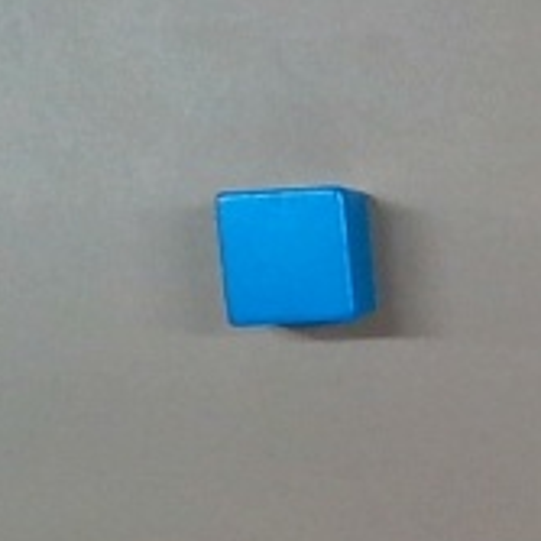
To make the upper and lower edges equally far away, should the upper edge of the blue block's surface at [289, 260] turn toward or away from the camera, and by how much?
Turn it away from the camera by 1°
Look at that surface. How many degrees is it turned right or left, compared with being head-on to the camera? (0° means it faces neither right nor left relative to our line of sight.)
Left by 12°
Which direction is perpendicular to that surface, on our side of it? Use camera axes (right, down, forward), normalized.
(-0.21, 0.02, -0.98)
